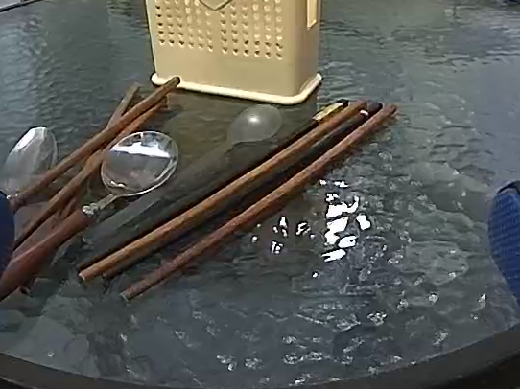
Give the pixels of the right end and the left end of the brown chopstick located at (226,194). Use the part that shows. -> (366,100) and (82,282)
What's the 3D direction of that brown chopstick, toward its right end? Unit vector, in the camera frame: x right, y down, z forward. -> x=0.64, y=-0.45, z=0.63
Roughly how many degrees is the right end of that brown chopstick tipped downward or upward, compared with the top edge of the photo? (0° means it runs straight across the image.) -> upward by 33 degrees
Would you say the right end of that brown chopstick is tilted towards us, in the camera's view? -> no
